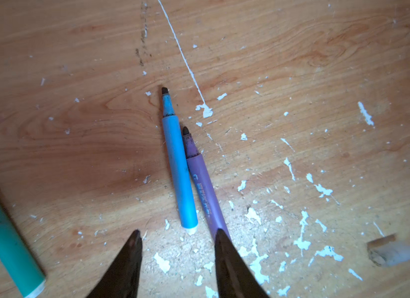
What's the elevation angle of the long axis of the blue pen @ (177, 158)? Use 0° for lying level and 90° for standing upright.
2 deg

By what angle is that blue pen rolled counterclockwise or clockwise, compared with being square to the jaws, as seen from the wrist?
12 deg counterclockwise

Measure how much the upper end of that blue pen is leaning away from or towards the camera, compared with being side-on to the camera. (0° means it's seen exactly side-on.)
4 deg towards

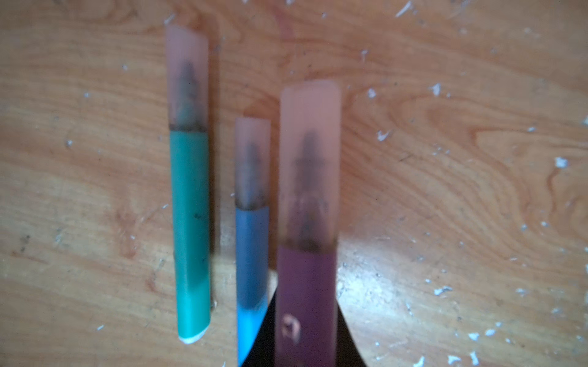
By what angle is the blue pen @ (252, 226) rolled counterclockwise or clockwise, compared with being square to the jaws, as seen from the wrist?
2 deg clockwise

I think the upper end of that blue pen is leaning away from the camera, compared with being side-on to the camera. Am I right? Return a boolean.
false

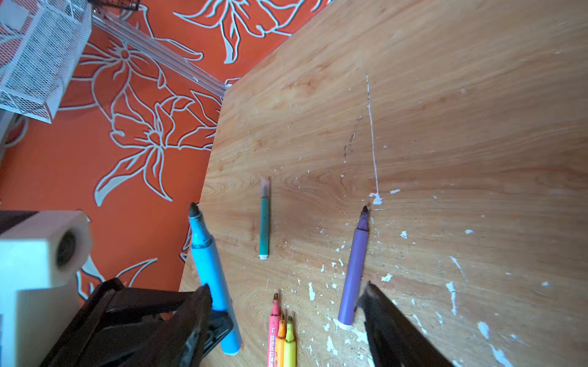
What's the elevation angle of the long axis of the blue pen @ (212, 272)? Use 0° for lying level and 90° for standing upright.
37 deg

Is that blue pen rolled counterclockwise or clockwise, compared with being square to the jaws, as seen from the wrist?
counterclockwise

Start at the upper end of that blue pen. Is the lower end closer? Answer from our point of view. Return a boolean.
false

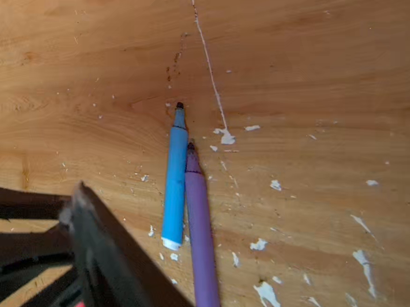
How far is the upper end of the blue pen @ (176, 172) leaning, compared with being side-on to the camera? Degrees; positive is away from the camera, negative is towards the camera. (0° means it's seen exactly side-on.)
8

